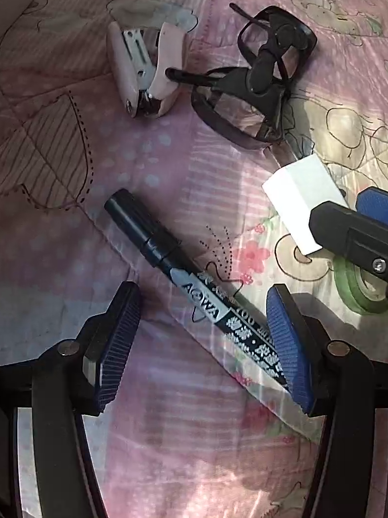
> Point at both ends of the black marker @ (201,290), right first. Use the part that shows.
(295,378) and (111,195)
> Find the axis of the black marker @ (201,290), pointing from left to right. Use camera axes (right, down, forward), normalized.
(0.70, 0.71, -0.01)
